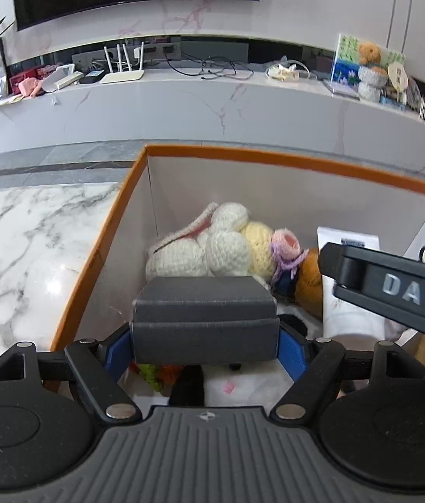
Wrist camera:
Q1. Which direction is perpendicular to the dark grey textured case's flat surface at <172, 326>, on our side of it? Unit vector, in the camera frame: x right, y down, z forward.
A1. [-0.02, -0.01, -1.00]

